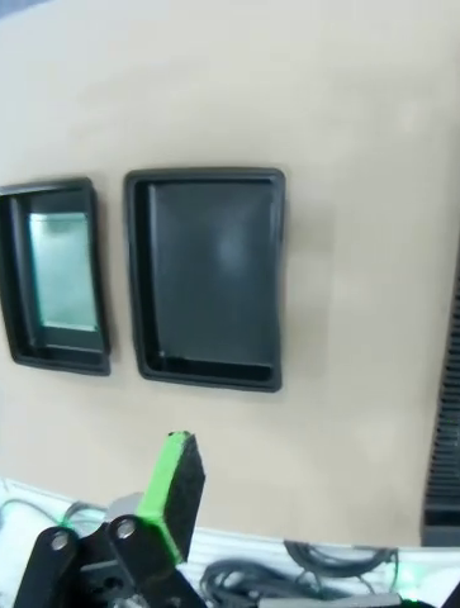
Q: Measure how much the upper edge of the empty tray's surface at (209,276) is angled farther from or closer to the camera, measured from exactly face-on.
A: 15° closer to the camera
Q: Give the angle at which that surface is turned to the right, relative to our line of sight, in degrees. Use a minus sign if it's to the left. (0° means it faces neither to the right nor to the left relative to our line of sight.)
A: -20
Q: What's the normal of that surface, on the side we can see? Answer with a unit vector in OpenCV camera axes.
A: x=-0.29, y=0.30, z=-0.91
